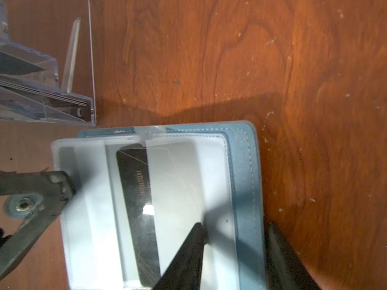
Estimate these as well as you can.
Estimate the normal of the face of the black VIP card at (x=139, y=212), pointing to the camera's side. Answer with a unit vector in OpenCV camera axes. (-0.44, 0.16, -0.88)
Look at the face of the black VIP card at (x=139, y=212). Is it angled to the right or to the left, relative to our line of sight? To the left
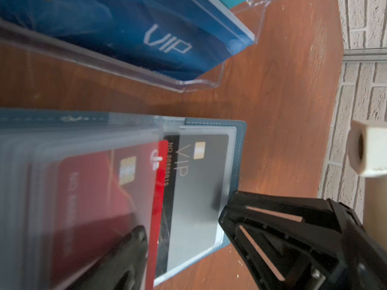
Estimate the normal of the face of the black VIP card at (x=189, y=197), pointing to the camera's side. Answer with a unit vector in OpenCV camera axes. (0.62, 0.19, -0.76)
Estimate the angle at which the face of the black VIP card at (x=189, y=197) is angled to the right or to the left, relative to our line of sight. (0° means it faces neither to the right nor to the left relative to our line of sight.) To the right by 41°
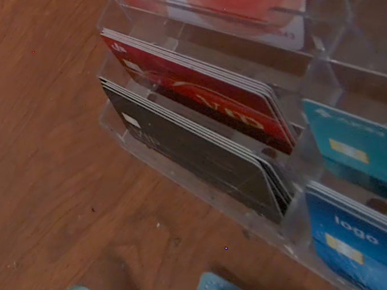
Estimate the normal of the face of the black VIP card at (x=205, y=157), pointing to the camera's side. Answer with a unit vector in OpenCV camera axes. (-0.59, 0.73, -0.34)
